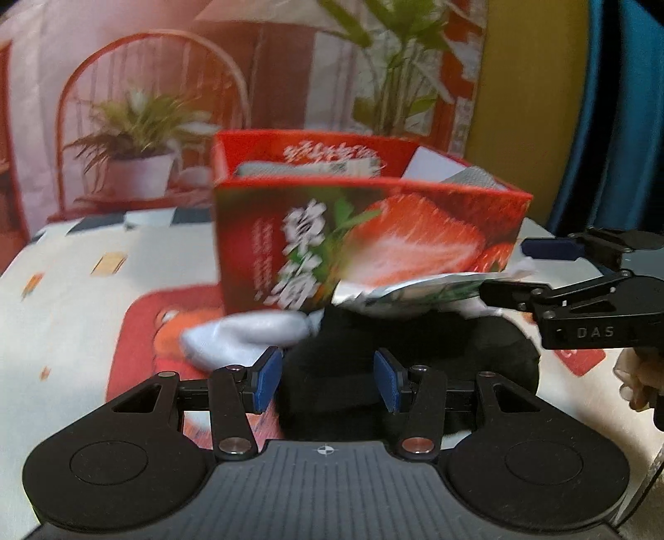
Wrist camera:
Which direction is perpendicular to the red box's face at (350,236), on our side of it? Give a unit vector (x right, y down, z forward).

[0.32, 0.54, -0.78]

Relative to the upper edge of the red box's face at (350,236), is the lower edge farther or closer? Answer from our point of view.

farther

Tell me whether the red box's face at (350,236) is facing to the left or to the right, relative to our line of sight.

right

